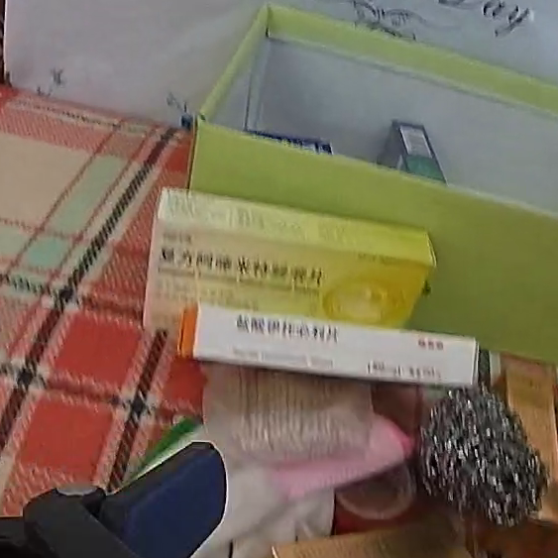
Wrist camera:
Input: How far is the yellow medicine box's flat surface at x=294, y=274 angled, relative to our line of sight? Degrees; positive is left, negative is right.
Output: -1
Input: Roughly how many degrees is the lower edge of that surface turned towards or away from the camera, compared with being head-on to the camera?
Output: Away by 39°
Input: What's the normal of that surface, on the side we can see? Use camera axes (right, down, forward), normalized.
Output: x=0.00, y=0.63, z=-0.78
